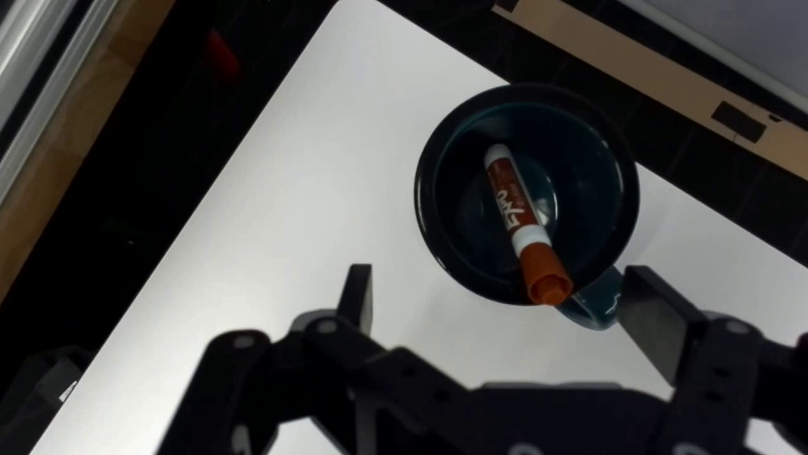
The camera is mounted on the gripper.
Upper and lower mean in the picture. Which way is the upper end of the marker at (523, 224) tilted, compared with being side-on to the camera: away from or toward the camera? Away.
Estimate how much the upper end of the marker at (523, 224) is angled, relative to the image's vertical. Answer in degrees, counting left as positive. 22
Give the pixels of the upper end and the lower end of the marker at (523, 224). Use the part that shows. (492, 145) and (555, 305)
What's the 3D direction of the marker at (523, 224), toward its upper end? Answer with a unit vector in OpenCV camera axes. [-0.05, -0.63, 0.77]
